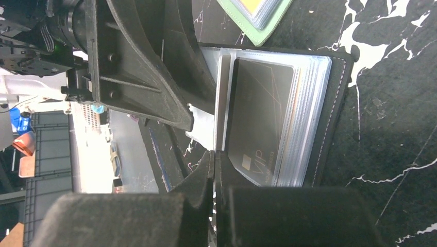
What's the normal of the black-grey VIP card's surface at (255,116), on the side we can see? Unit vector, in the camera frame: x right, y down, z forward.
(-0.79, 0.12, -0.61)

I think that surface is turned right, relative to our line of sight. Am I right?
No.

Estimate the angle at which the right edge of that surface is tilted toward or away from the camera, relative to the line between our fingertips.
Toward the camera by 52 degrees.

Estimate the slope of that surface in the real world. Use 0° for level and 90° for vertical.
6 degrees.

